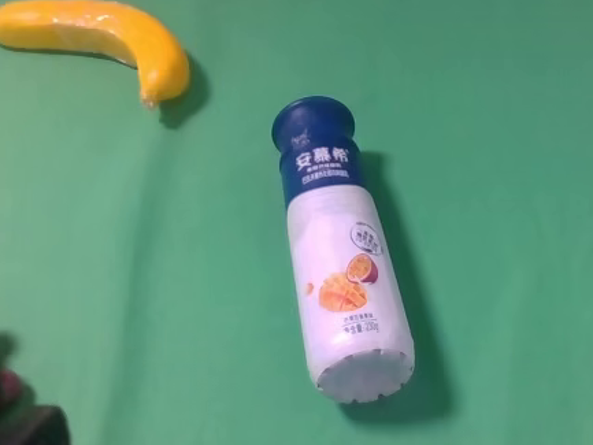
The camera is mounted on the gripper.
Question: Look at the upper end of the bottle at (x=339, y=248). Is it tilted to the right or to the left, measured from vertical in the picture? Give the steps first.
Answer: Ends: upper (x=310, y=97); lower (x=368, y=401)
Result: left

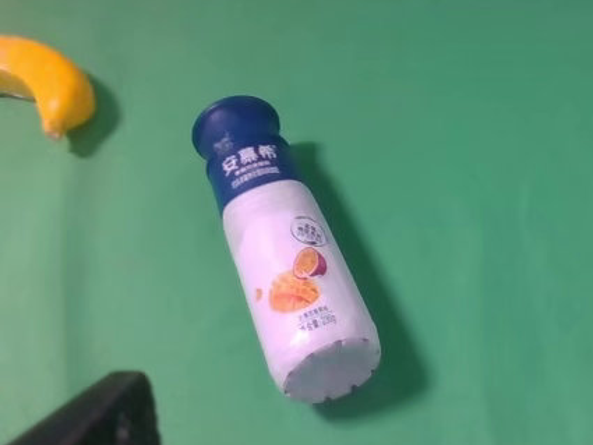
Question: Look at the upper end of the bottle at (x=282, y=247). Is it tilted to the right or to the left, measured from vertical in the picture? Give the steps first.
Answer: Ends: upper (x=219, y=100); lower (x=343, y=394)
Result: left

